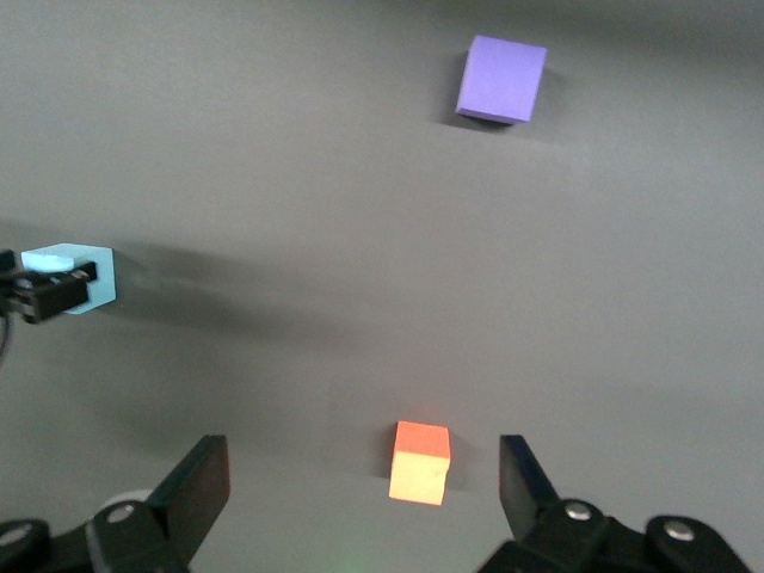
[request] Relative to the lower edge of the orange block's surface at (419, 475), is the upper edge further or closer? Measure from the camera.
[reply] Closer
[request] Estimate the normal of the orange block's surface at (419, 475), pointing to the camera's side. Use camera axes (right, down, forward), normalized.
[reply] (-0.09, 0.24, -0.97)
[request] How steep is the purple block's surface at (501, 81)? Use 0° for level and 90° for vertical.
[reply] 4 degrees
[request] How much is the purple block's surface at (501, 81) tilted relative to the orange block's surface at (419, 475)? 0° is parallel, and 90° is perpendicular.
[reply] 4 degrees
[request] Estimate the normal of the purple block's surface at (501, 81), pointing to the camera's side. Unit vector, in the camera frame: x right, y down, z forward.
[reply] (-0.15, 0.26, -0.95)
